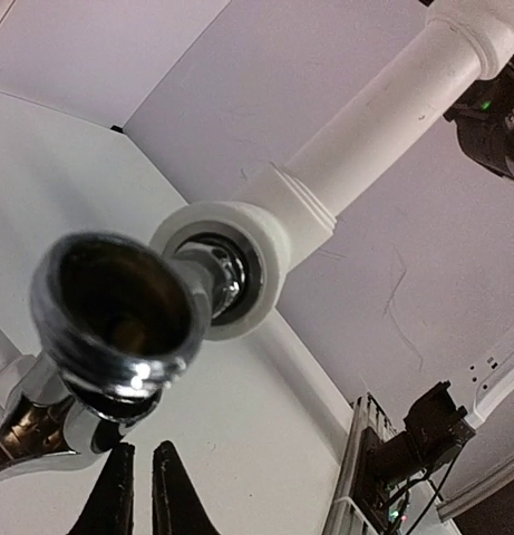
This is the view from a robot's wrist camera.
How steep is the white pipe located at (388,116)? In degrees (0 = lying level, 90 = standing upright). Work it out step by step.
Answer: Ends: right (466,36); left (309,193)
Axis, left to right (right, down, forward): [0.75, -0.64, -0.19]
Up: [0.71, -0.66, -0.26]
Result: 85°.
